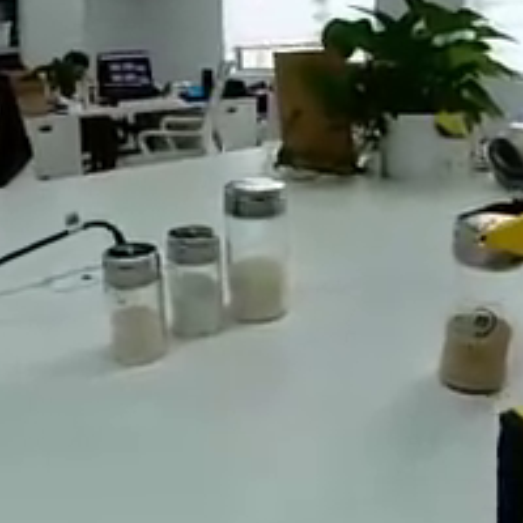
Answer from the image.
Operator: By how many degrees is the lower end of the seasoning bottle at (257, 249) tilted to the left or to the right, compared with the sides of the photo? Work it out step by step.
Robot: Ends: lower (259, 320); upper (253, 178)
Result: 2° right
